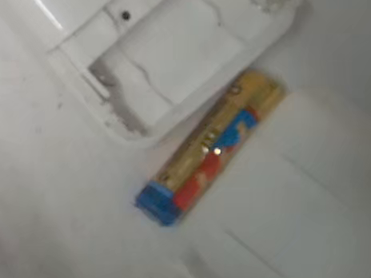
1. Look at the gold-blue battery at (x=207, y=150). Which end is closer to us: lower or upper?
The lower end.
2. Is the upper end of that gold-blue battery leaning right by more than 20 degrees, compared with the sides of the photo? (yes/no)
Yes.
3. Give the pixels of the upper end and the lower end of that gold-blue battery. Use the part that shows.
(x=268, y=76) and (x=151, y=218)
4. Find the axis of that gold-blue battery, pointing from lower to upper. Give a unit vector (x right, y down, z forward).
x=0.58, y=-0.78, z=0.23
